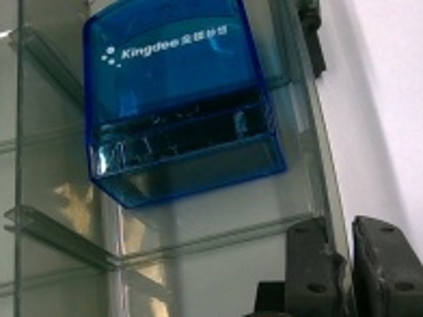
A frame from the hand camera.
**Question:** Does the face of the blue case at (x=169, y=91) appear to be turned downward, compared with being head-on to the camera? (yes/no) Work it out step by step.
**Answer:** Normal (right, down, forward): (-0.32, -0.42, -0.85)
Result: no

